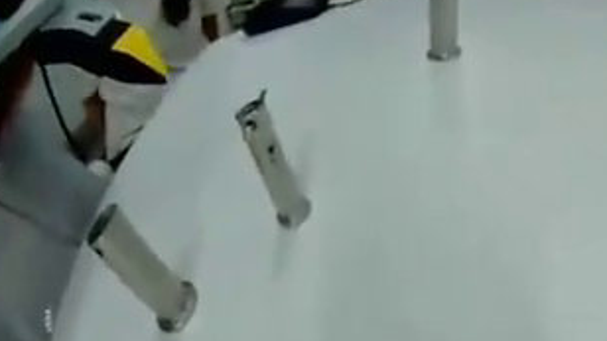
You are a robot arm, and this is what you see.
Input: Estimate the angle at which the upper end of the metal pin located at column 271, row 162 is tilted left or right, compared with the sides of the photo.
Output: 23 degrees left.
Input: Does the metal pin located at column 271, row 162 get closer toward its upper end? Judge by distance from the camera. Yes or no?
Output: Yes.
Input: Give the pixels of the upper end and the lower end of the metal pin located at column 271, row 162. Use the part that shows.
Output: column 246, row 100 and column 300, row 224
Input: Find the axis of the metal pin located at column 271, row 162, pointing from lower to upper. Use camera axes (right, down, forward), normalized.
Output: (-0.34, -0.75, -0.57)
